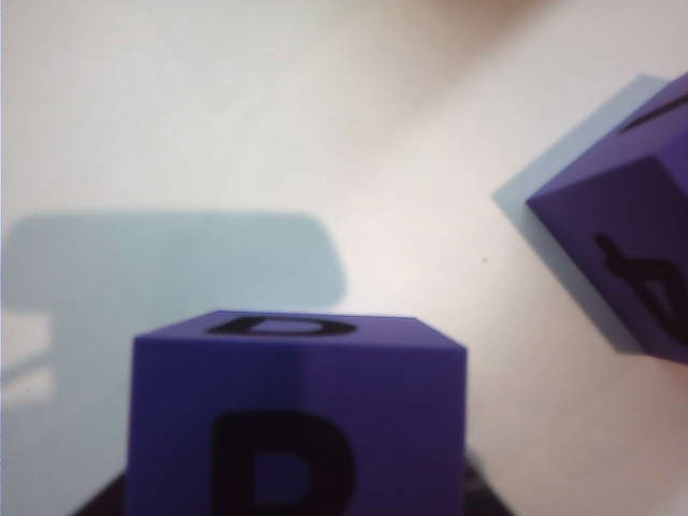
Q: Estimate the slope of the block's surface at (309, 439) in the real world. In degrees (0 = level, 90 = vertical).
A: 4°.
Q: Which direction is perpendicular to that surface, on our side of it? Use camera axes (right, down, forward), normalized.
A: [0.02, 0.06, -1.00]
